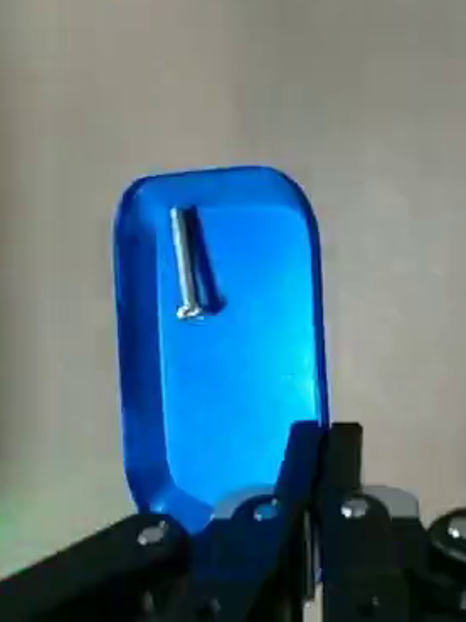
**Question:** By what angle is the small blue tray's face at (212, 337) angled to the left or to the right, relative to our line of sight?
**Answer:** to the left by 27°

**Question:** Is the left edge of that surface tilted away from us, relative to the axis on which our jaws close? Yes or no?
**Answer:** yes

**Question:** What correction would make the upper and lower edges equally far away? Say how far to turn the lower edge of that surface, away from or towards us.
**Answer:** turn it towards us by 14°

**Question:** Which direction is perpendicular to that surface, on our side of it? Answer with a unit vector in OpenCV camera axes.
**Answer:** (-0.42, 0.18, -0.89)

